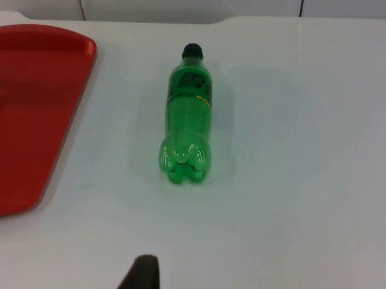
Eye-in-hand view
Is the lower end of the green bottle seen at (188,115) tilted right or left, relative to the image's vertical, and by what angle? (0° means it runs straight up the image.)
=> 3 degrees left
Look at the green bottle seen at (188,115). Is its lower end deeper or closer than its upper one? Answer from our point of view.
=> Closer
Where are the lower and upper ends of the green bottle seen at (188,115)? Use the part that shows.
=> (184,183) and (192,43)
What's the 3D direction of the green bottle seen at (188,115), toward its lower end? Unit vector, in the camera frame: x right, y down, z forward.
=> (-0.03, 0.78, -0.62)
